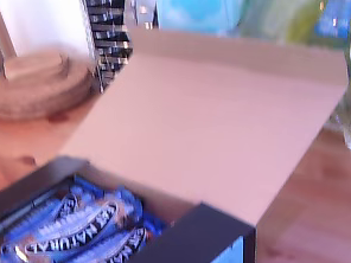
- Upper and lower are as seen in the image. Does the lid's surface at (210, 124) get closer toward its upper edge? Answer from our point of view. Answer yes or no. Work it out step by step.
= Normal (right, down, forward): x=-0.35, y=-0.64, z=-0.69
Result: no
